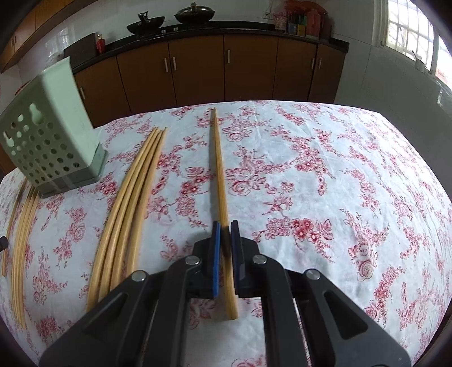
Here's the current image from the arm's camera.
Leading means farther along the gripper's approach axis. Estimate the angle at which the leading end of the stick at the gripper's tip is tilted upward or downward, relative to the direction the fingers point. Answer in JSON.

{"direction": "up", "degrees": 35}

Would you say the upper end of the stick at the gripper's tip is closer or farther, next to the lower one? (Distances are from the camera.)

farther

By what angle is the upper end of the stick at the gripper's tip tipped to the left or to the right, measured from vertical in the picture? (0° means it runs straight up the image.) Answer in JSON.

{"direction": "left", "degrees": 5}

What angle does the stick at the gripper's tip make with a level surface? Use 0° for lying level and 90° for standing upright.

1 degree

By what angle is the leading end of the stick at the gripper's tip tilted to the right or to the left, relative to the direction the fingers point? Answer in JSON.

{"direction": "left", "degrees": 5}

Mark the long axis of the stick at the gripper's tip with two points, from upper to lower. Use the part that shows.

column 215, row 107 and column 232, row 319

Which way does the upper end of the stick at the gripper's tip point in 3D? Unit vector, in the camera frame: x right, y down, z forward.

[-0.08, -0.76, 0.65]

